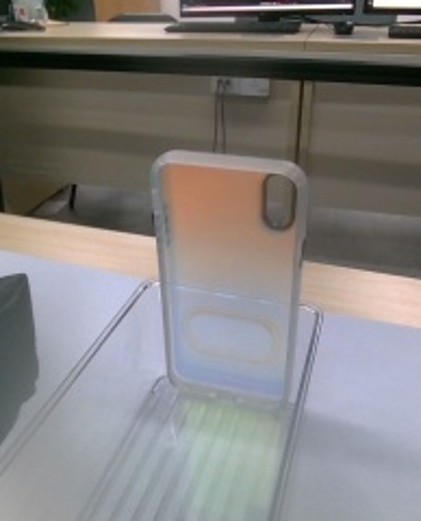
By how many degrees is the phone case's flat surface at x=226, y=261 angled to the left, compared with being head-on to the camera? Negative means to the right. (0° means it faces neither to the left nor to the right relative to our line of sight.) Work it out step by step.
Normal (right, down, forward): [-0.26, 0.54, -0.80]
Result: 16
